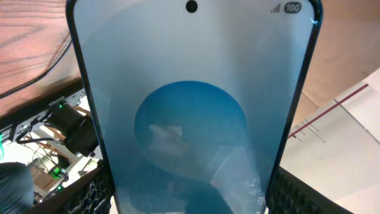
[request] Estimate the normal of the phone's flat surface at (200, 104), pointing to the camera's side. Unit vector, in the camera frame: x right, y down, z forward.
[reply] [-0.03, 0.43, -0.90]
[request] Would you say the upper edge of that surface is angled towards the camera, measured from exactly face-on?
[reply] yep
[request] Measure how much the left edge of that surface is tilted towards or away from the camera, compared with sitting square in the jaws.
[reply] away by 1 degree
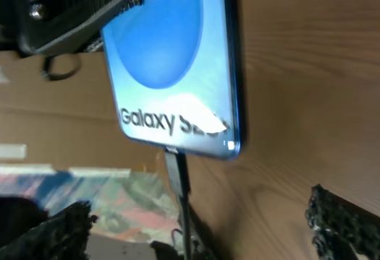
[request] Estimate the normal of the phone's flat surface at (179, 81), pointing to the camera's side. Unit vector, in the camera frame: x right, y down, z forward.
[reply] [-0.62, 0.30, -0.73]
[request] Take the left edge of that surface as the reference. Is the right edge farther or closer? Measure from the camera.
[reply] closer
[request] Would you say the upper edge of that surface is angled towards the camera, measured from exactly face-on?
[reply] yep
